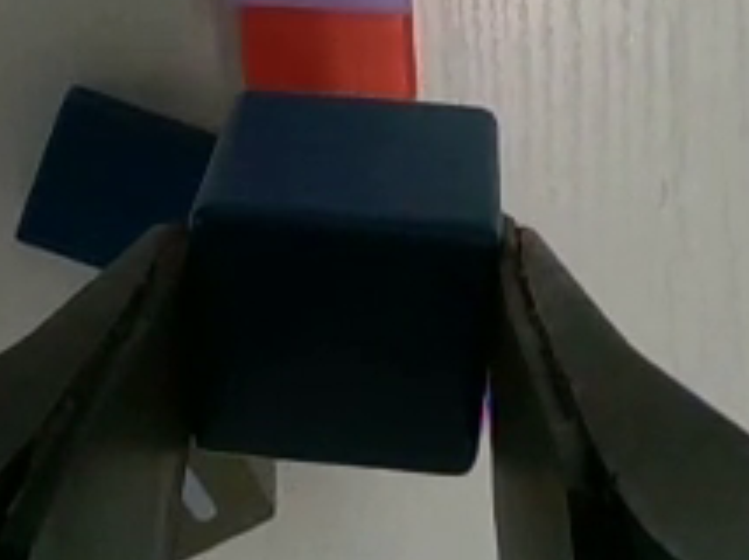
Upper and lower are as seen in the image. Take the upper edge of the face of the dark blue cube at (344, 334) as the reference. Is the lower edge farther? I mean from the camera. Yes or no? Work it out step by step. Normal (right, down, forward): (-0.05, 0.53, -0.85)
Result: yes
